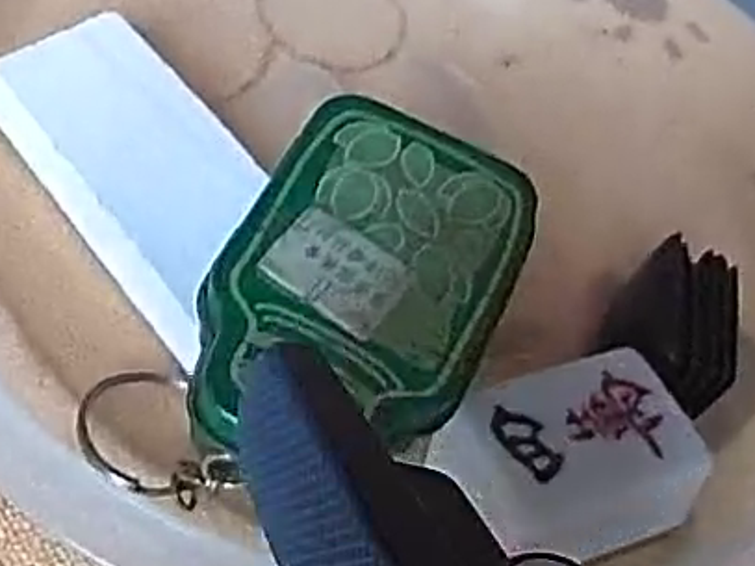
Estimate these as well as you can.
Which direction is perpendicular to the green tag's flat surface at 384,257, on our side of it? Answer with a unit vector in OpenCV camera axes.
[0.26, -0.50, -0.83]
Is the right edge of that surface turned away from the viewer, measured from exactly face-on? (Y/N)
Y
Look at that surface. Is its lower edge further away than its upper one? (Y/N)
N
